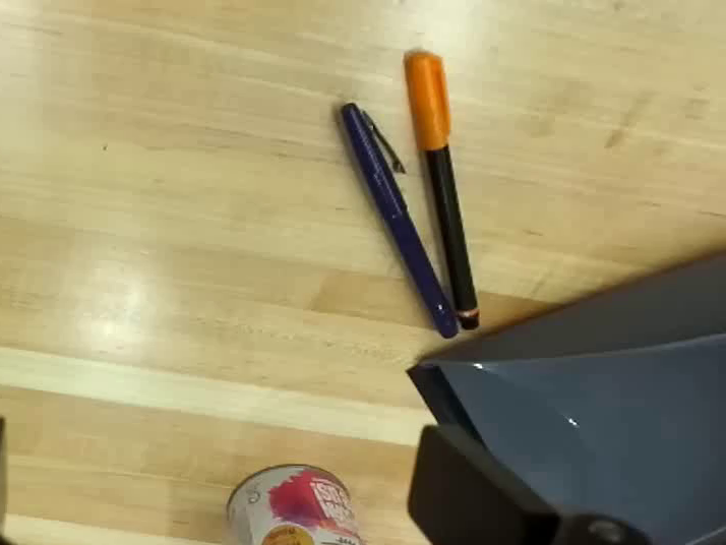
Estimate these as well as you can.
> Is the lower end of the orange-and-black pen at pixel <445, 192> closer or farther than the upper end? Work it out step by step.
Ends: lower <469, 329>; upper <419, 50>
Axis, upper to lower (right, down, forward): (0.22, 0.83, 0.51)
Result: farther
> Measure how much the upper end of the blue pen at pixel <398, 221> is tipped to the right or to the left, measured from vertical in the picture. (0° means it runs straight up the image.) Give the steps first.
Ends: upper <345, 104>; lower <451, 337>
Result: left by 25°
